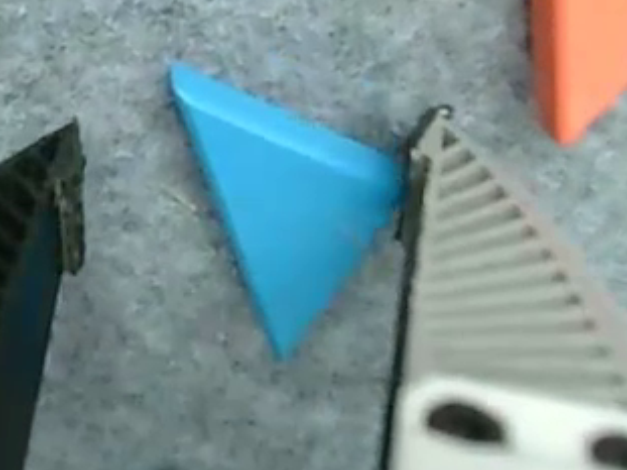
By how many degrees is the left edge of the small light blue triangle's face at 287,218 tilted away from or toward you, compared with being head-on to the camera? 7° toward
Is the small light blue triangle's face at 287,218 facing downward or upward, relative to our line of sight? down
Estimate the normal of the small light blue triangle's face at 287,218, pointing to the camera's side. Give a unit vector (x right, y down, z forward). x=0.12, y=0.61, z=-0.78
